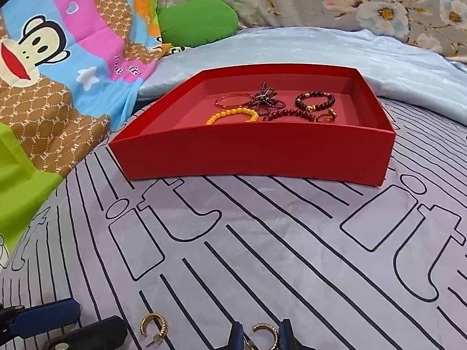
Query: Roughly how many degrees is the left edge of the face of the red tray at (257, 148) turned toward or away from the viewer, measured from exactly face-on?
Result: away from the viewer by 13 degrees
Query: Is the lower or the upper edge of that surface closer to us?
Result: the upper edge
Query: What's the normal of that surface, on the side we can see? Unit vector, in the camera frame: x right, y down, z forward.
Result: (-0.25, 0.62, -0.74)
